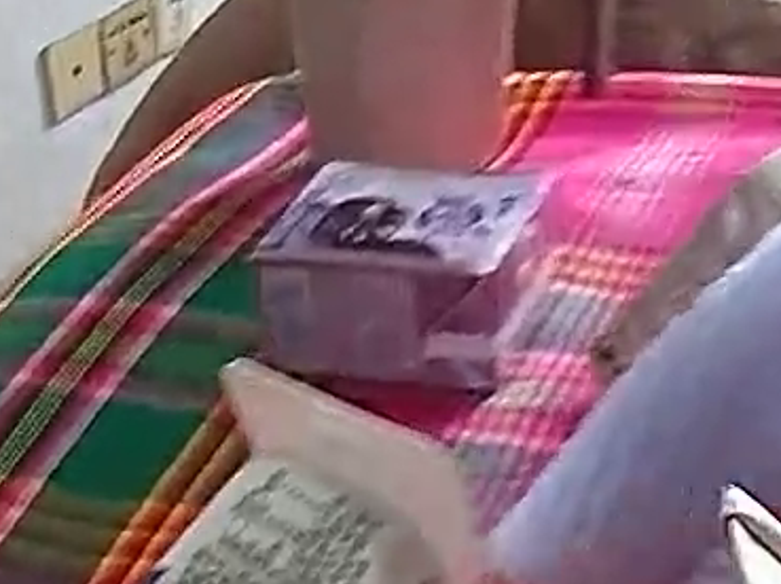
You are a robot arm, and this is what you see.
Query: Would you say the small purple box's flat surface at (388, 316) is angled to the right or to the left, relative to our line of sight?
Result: to the left
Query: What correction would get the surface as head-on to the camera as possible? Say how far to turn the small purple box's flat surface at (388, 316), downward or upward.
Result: turn it 31 degrees upward
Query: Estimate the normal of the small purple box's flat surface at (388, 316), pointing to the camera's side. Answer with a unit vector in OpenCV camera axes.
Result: [-0.39, 0.46, -0.80]
